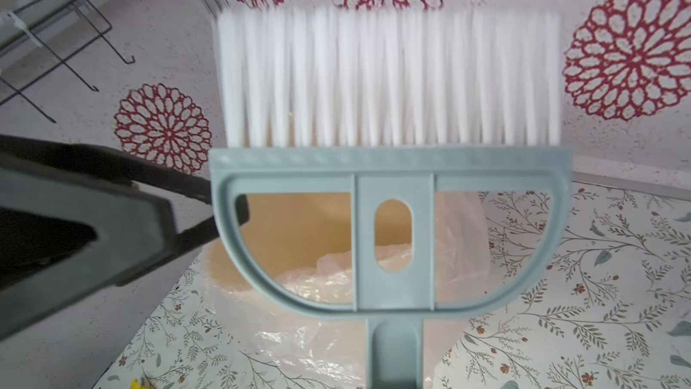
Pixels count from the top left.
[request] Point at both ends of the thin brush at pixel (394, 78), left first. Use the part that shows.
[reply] (211, 75) and (574, 82)
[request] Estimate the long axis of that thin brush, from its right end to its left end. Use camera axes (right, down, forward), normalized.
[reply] [-0.99, 0.02, 0.11]
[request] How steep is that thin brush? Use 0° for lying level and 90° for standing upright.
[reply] 16°
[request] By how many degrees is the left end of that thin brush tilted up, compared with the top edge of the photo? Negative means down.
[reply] 1
